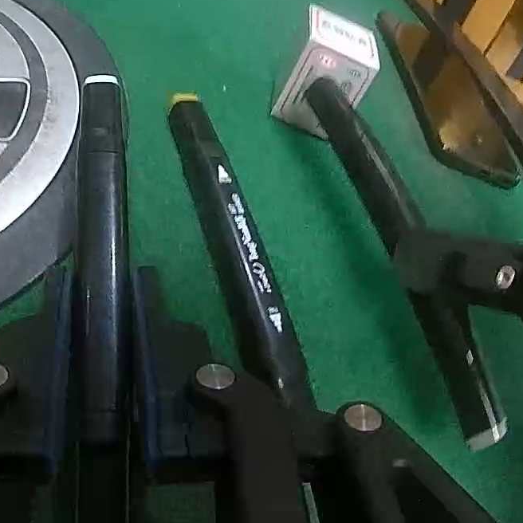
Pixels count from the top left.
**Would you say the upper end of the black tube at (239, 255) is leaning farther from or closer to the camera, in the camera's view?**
Farther

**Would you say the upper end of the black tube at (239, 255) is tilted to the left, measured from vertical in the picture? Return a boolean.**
True

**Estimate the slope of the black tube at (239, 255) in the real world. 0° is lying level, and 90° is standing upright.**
4°

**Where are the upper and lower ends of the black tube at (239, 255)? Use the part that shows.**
(177, 97) and (294, 415)

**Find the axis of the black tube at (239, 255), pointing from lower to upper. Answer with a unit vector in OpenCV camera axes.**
(-0.34, -0.83, 0.45)

